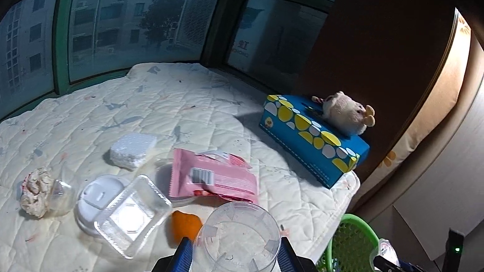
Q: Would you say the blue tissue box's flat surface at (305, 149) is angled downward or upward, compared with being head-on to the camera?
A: Down.
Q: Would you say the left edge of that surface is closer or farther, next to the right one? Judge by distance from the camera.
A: Farther.
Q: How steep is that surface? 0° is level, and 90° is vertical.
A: 83 deg.
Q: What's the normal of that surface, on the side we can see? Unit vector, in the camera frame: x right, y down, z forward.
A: [-0.76, 0.27, -0.59]
